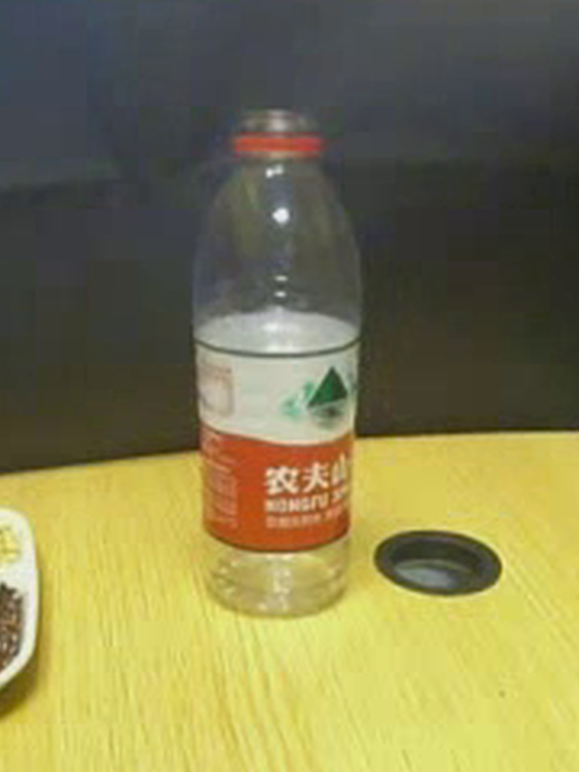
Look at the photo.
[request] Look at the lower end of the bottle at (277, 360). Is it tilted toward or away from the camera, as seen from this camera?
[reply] Away
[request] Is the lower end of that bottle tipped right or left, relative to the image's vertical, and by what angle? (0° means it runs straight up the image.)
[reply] Left by 1°
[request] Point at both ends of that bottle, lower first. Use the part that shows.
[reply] (273, 613) and (278, 111)
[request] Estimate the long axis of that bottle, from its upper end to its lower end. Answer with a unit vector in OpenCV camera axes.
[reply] x=-0.02, y=0.98, z=0.19
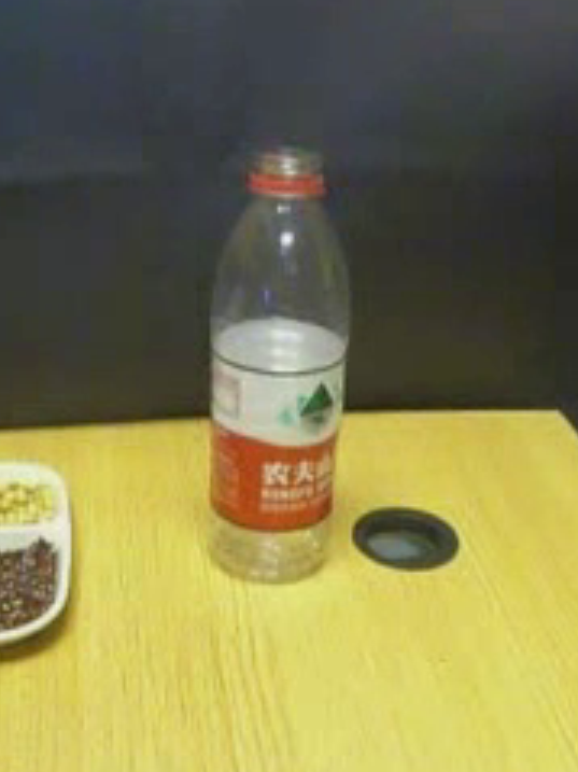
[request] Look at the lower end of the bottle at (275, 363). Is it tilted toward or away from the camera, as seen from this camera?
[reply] Away
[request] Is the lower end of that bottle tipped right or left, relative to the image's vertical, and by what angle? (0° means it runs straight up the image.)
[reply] Left by 3°
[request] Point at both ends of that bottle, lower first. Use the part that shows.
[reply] (260, 580) and (283, 146)
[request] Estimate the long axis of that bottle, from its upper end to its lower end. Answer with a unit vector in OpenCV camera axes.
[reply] x=-0.06, y=0.96, z=0.27
